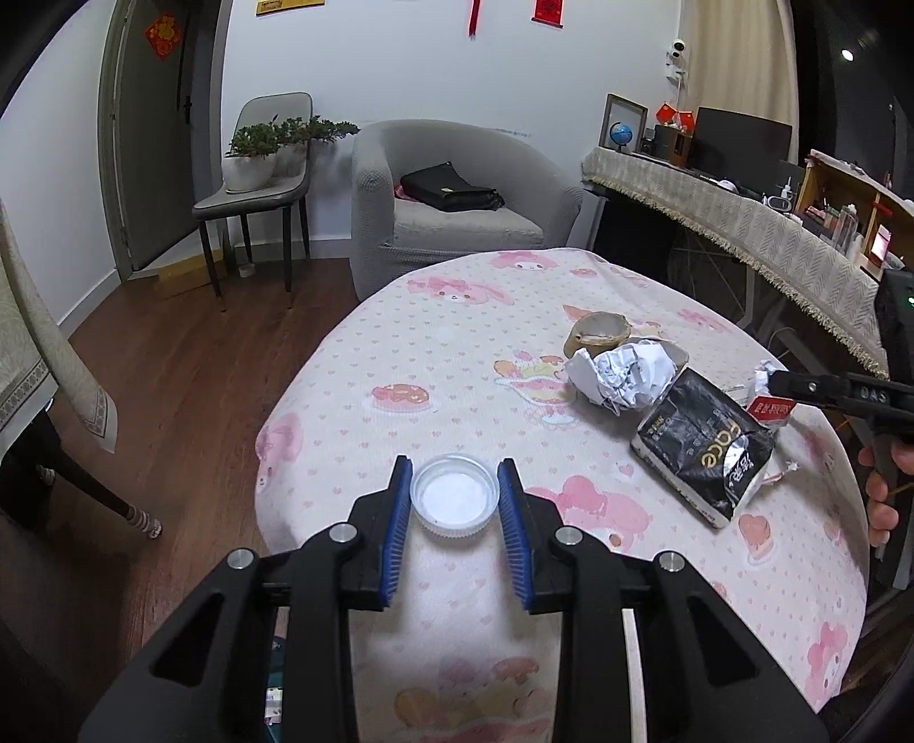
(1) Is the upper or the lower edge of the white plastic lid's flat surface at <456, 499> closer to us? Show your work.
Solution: Normal (right, down, forward): [-0.01, -0.72, -0.69]
Result: Lower.
